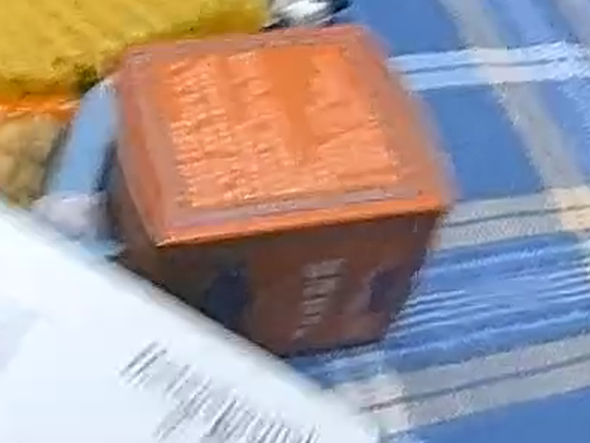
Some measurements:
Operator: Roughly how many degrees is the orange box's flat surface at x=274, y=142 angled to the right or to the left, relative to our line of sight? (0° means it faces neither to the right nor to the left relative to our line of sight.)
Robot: 9 degrees to the right
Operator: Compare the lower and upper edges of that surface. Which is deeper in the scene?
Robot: The upper edge
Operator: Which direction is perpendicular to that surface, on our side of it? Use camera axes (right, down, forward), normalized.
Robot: x=0.14, y=-0.58, z=-0.80
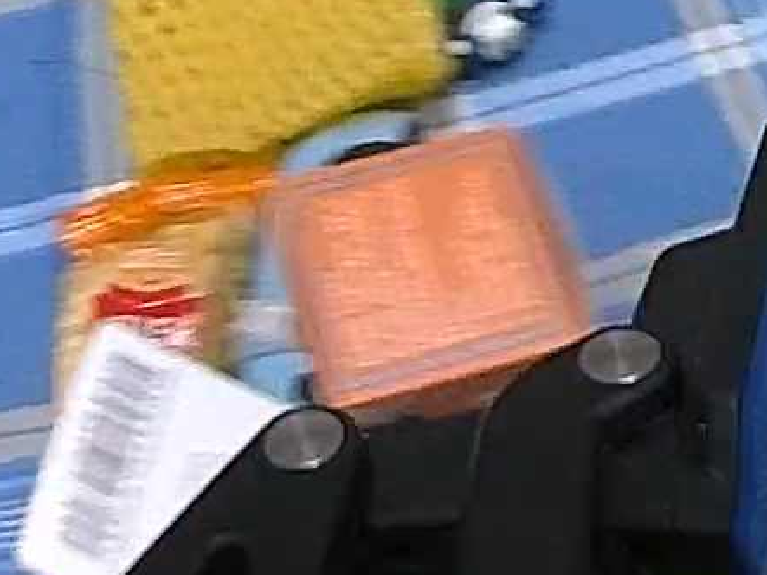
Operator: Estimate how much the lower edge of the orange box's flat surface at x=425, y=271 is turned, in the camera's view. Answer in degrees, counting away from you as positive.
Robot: -20
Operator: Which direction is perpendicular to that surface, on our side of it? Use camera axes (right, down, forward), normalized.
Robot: x=-0.18, y=-0.32, z=-0.93
